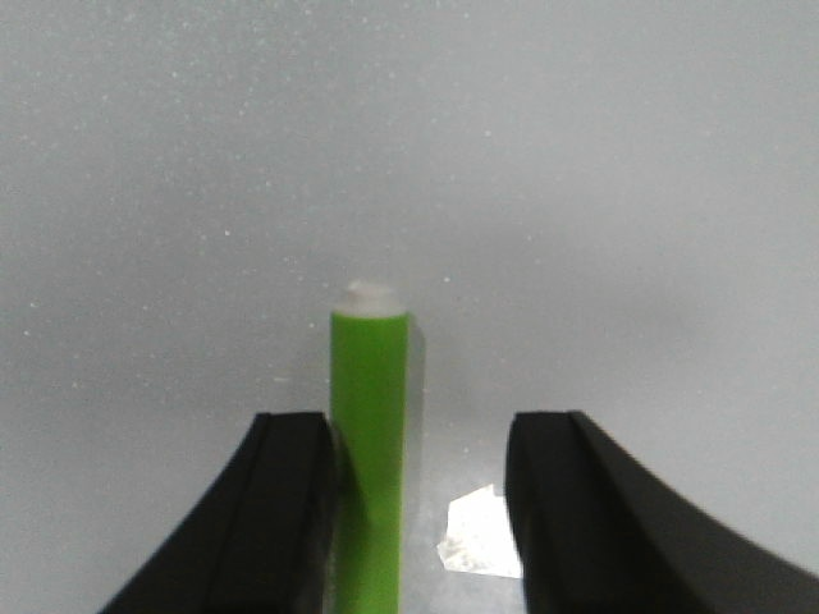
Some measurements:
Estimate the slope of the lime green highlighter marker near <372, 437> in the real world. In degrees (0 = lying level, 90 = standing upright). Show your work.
Ends: upper <374, 282>; lower <369, 613>
Axis, lower to upper (right, down, forward): x=0.02, y=-0.99, z=-0.11
Up: x=0.02, y=0.11, z=-0.99
Result: 0 degrees

